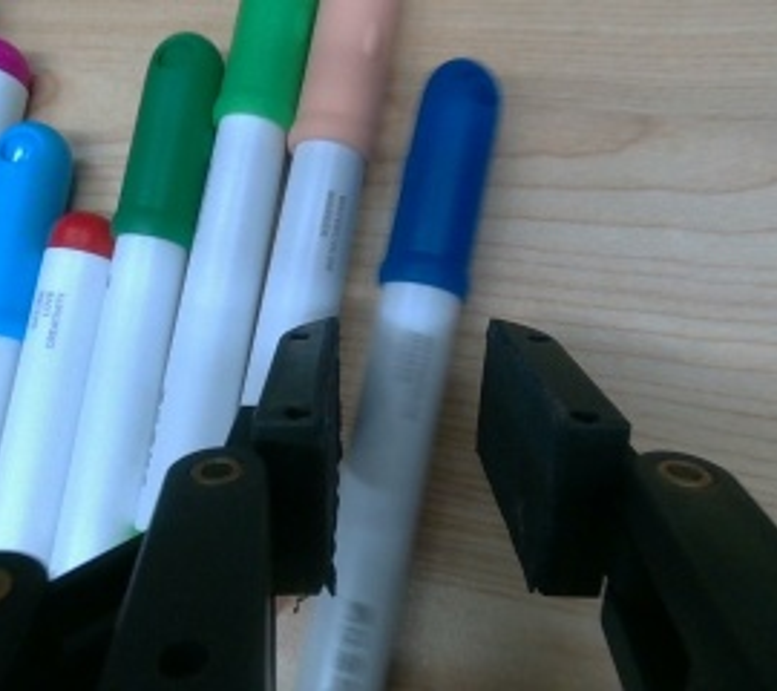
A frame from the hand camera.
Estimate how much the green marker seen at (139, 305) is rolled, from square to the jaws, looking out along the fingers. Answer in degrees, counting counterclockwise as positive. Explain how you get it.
Ends: upper (193, 34); lower (86, 576)
Axis, lower to upper (right, down, forward): (0.13, -0.98, 0.16)
Fingers: (-0.06, -0.31, 0.95)
Result: -9
